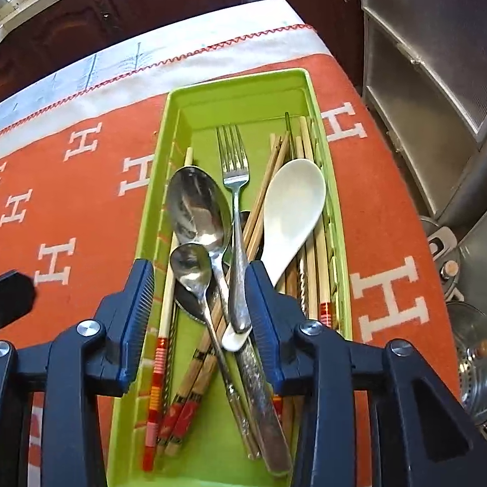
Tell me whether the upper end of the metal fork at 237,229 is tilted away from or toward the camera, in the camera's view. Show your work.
Ends: upper 232,125; lower 239,333
Axis, lower to upper (right, down, forward): x=-0.04, y=-0.85, z=0.52
Result: Away.
